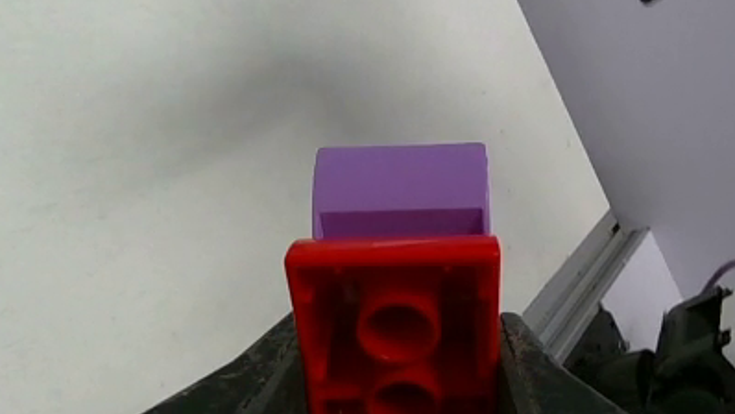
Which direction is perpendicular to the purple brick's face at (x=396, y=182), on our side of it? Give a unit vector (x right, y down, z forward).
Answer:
(-0.09, -0.50, -0.86)
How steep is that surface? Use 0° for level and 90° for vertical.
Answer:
50°.
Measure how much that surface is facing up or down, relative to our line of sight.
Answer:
32° up.
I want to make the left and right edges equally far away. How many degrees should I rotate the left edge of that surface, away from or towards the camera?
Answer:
Turn it 4° towards the camera.
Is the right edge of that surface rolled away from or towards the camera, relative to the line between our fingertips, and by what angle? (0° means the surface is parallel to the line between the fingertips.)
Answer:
0°.
